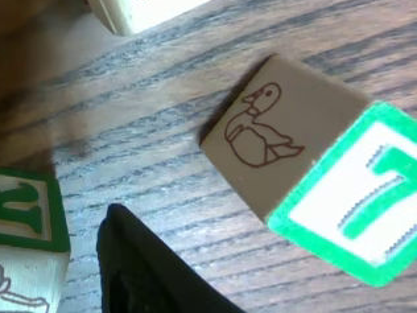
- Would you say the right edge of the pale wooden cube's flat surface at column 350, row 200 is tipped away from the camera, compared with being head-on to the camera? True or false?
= True
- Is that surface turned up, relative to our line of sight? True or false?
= False
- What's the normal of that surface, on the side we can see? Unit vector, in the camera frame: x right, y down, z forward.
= (0.36, 0.45, -0.82)
